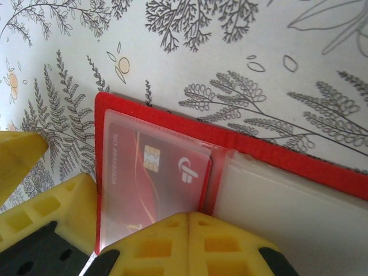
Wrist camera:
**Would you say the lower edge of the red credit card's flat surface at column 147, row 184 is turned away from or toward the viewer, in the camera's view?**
away from the viewer

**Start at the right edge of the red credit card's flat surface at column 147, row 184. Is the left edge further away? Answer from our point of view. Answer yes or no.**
yes

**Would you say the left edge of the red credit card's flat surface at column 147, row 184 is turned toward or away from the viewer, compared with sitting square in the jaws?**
away from the viewer

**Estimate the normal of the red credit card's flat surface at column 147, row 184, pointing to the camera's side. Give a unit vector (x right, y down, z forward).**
(-0.55, 0.20, -0.81)

